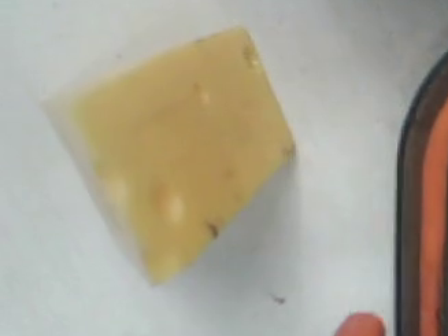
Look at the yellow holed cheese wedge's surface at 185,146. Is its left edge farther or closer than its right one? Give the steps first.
Normal (right, down, forward): x=0.82, y=-0.25, z=-0.51
Result: Closer.
